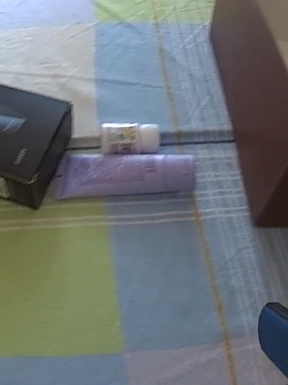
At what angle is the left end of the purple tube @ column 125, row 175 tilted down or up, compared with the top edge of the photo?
1 degree down
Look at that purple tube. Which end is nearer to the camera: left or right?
right
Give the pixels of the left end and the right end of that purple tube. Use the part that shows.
column 55, row 177 and column 194, row 173
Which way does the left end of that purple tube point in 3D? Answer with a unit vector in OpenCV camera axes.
[-0.99, 0.02, 0.13]
